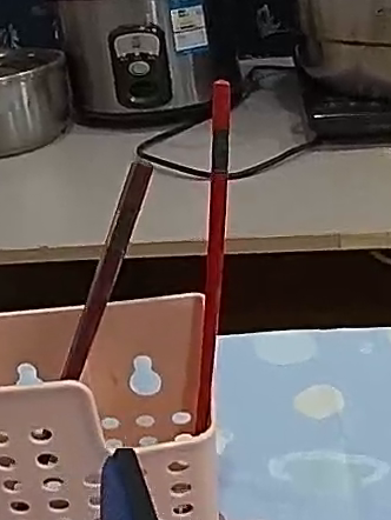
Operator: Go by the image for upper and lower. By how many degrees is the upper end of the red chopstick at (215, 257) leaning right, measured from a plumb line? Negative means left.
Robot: 10
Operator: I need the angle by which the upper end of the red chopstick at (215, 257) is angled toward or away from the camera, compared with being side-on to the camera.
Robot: 13° toward
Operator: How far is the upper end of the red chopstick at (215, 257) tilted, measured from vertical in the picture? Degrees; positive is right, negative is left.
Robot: 3
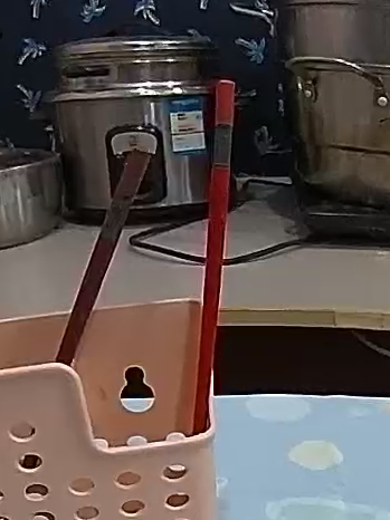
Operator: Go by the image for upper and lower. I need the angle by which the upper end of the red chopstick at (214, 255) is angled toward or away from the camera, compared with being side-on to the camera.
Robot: 1° toward
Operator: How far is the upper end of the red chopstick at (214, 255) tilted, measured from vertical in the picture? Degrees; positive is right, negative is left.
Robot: 4
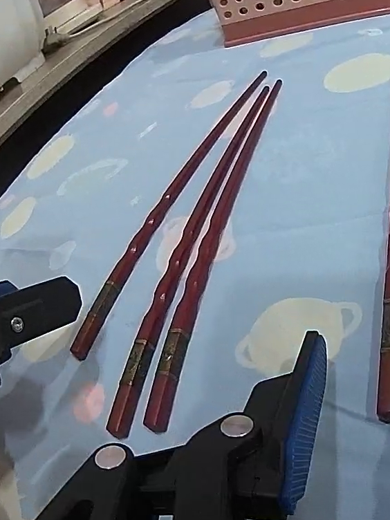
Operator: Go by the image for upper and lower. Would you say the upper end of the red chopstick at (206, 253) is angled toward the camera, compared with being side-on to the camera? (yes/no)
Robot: No
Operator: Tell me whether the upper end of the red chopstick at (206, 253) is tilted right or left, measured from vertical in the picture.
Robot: Right
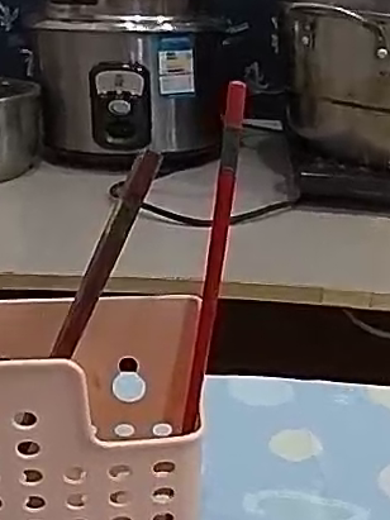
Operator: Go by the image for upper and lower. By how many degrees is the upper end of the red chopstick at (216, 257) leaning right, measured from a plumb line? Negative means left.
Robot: 8
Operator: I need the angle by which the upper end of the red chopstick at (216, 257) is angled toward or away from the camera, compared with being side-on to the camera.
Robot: 6° toward
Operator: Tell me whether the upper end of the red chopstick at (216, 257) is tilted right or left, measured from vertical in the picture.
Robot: Right
